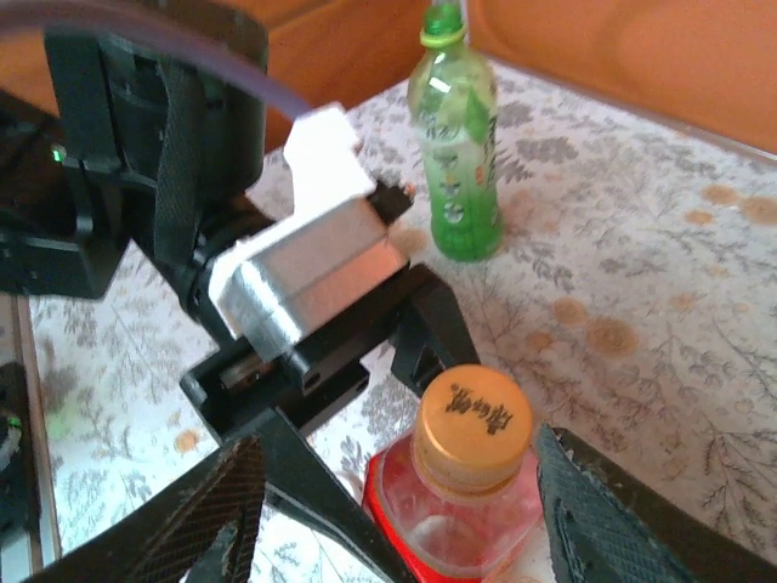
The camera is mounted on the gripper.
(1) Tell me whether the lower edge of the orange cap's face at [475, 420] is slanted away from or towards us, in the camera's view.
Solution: Towards us.
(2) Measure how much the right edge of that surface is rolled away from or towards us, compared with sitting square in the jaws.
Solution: 3 degrees towards us.
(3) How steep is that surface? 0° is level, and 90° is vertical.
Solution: 10 degrees.
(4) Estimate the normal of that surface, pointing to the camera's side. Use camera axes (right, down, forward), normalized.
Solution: [-0.07, -0.58, -0.82]
